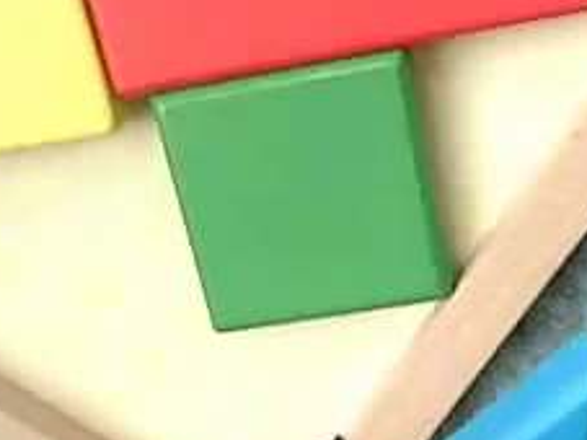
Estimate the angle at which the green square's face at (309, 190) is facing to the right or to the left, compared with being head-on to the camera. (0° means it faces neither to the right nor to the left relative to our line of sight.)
Left by 10 deg.

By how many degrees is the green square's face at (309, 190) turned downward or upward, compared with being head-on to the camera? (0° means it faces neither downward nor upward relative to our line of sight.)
Down by 16 deg.

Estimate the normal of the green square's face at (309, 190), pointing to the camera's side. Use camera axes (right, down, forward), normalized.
[-0.18, 0.30, -0.94]

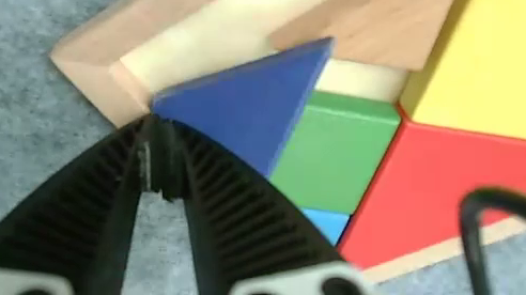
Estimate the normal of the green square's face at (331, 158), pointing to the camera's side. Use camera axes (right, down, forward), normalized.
[0.06, 0.68, -0.73]

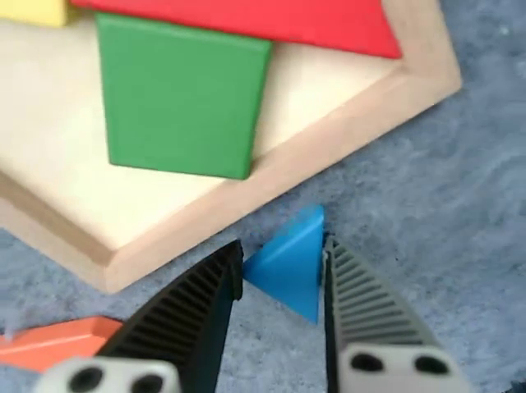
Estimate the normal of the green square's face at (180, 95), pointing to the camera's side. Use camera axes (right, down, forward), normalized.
[0.04, 0.60, -0.80]

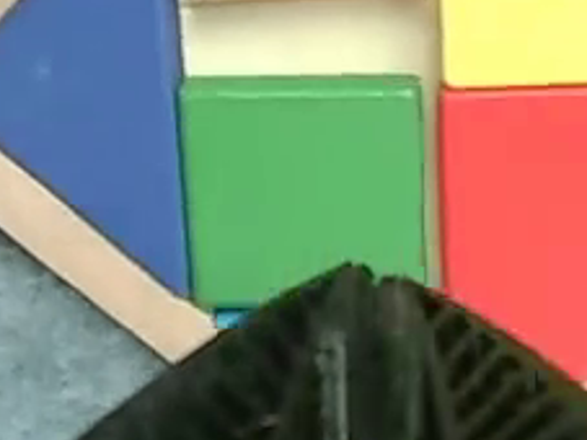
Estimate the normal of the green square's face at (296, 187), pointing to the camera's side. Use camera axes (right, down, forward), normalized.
[-0.17, 0.38, -0.91]

